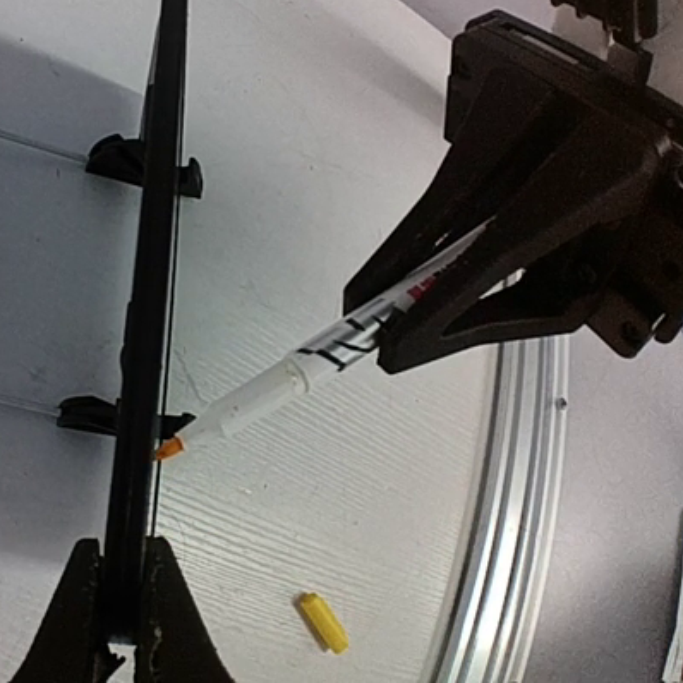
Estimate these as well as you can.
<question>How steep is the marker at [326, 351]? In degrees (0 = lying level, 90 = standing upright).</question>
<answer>23°</answer>
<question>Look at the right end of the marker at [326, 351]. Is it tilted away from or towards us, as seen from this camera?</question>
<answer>away from us</answer>
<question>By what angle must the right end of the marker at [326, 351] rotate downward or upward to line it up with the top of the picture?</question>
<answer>turn it downward by 35°</answer>
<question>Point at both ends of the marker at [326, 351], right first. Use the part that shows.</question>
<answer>[486, 229] and [158, 461]</answer>
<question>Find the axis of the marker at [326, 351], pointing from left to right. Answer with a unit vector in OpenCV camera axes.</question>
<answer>[0.78, -0.54, 0.32]</answer>
